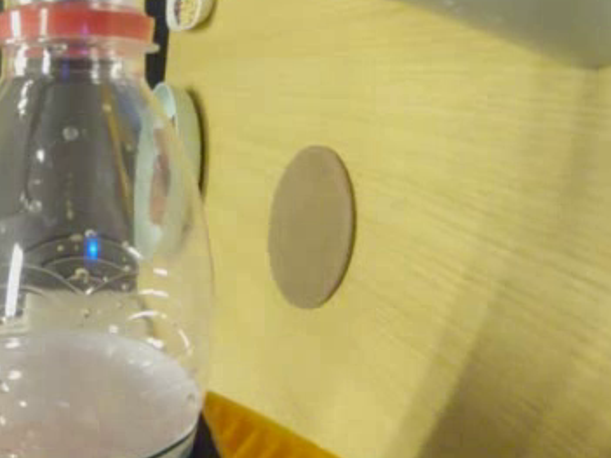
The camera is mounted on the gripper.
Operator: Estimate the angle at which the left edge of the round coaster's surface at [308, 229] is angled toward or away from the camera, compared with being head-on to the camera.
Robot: away from the camera by 60 deg
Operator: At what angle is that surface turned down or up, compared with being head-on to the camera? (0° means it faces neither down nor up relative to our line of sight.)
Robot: up by 4 deg
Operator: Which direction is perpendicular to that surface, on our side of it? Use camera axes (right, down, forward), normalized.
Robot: (-0.87, -0.03, -0.50)
